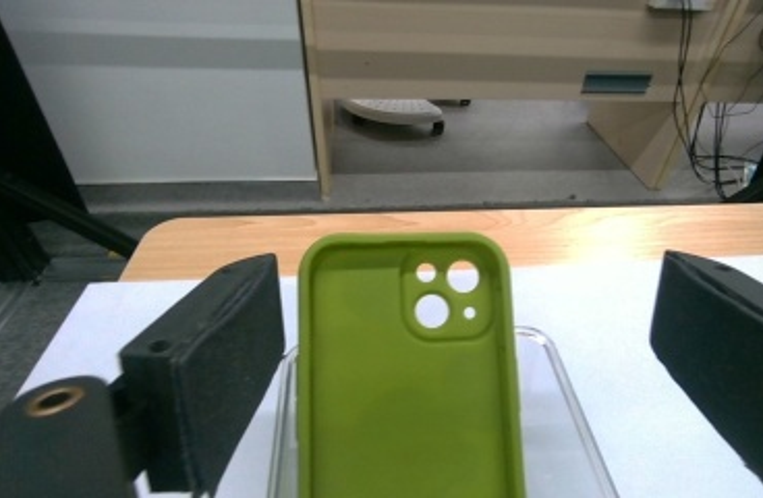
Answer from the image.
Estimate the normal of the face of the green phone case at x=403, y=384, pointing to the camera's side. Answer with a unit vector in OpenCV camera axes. (0.02, -0.19, -0.98)
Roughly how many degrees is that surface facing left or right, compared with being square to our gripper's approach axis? 7 deg right.
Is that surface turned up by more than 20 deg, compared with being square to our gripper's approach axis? Yes.
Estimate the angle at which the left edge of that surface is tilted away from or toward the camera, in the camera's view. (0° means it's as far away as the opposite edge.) 4 deg toward the camera.
